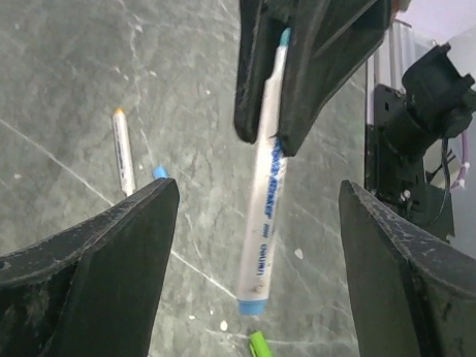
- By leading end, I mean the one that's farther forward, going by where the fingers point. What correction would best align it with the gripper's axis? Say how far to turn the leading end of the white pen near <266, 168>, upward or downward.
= Turn it down by 40 deg
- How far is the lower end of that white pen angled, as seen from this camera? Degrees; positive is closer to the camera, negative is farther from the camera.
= -5
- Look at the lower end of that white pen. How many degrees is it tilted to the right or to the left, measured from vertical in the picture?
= Left by 5 deg
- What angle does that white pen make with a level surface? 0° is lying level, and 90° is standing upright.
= 38 deg
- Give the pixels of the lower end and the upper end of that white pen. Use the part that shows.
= <252, 315> and <279, 28>
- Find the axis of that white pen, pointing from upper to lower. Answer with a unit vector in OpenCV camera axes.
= (-0.09, 0.99, 0.11)
